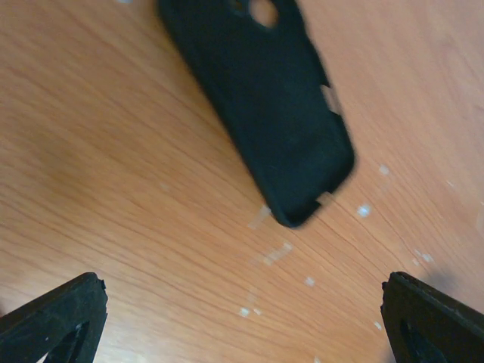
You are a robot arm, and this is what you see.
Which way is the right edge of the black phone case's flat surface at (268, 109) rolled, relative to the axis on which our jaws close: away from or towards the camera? Away
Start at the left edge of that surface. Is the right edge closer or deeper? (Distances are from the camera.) Deeper
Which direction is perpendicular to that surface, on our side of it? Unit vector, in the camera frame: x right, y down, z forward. [0.52, 0.09, -0.85]
